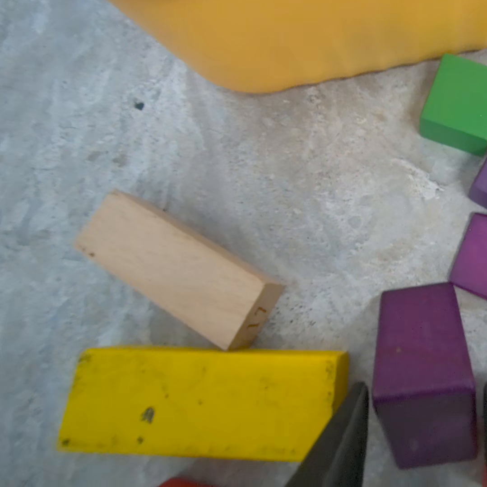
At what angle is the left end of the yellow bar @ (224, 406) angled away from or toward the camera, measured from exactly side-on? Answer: 35 deg away
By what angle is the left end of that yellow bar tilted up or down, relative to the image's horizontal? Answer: 3 deg up
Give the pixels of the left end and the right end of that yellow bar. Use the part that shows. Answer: (60, 397) and (343, 413)
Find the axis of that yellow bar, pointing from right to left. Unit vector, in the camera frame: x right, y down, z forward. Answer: [-0.83, -0.04, 0.55]
